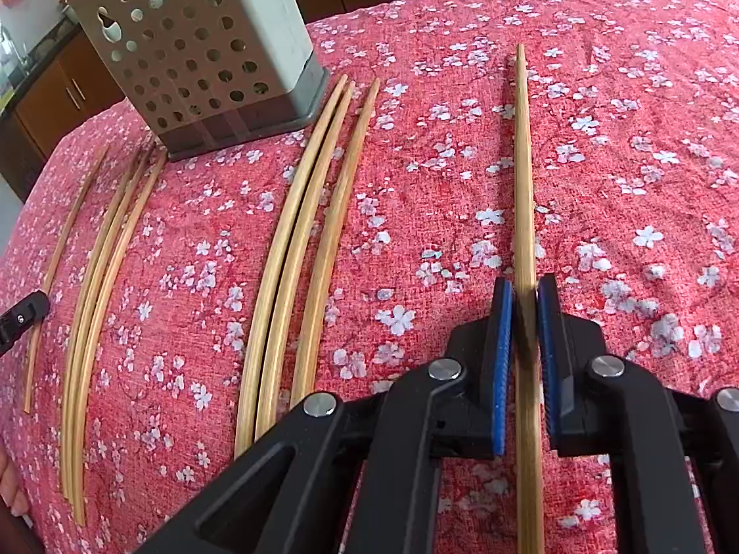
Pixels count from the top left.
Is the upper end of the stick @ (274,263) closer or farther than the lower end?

farther

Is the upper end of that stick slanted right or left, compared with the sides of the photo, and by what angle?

15 degrees right

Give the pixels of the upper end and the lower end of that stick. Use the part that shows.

(343,75) and (242,458)

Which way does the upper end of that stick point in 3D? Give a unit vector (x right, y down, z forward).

[0.14, -0.89, 0.44]

